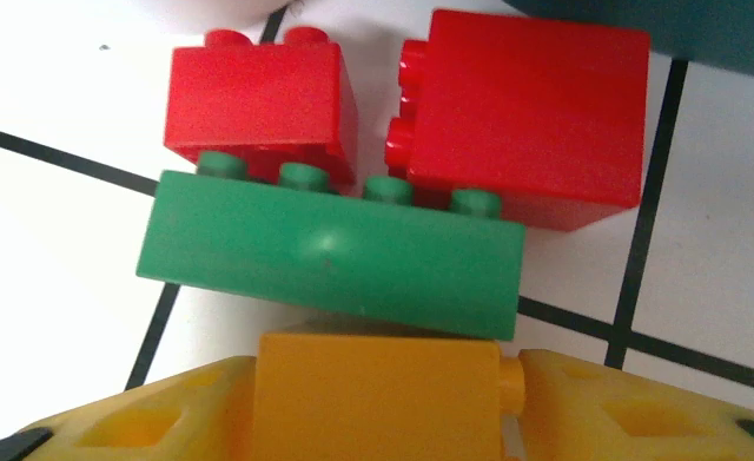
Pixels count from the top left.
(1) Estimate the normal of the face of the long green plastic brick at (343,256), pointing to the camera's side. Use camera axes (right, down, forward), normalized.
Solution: x=-0.07, y=-0.14, z=-0.99
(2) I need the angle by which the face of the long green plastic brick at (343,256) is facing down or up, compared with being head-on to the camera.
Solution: up by 5°
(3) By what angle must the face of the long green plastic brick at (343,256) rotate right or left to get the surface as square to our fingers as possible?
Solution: turn it right by 4°
